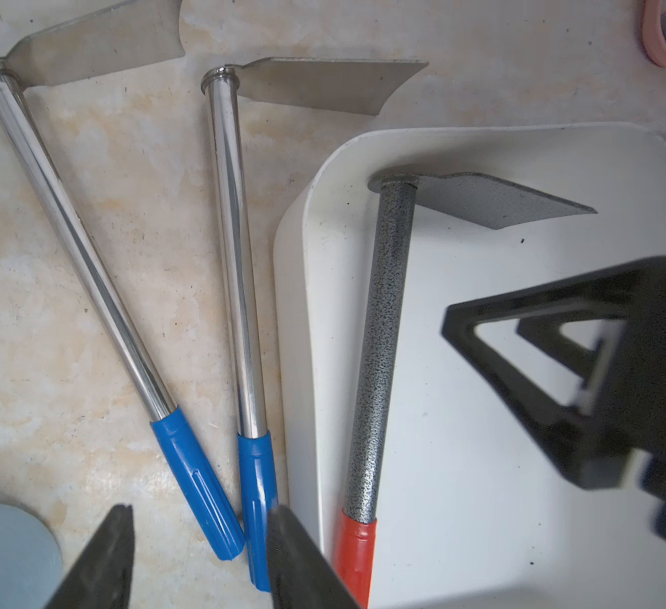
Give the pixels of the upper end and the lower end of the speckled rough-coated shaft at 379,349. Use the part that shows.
400,181 and 357,520

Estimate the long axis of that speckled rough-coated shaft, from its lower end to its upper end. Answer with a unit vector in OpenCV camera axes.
[0.11, -0.99, -0.04]

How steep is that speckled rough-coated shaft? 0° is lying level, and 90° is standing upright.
4°

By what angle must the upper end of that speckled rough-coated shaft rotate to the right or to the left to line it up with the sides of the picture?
Turn it 7° left

